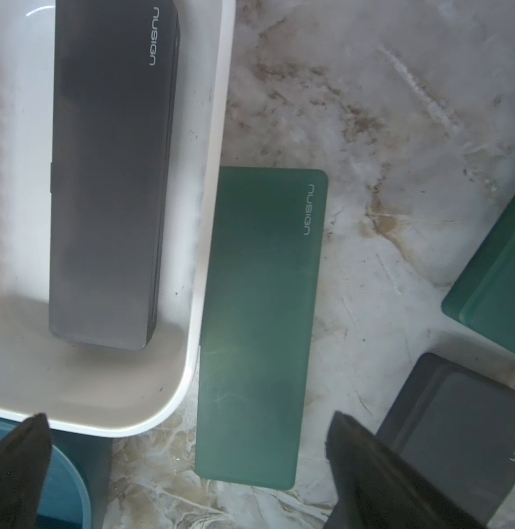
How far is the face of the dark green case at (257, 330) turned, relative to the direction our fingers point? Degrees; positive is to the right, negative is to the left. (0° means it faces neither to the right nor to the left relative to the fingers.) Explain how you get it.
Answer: Normal (right, down, forward): (0.12, 0.17, -0.98)
Fingers: (-0.19, -0.45, 0.87)
Result: -6
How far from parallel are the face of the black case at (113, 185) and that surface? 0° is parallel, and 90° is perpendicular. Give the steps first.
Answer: Normal (right, down, forward): (0.11, 0.17, -0.98)
Other normal: (0.12, 0.17, -0.98)
Result: 0 deg
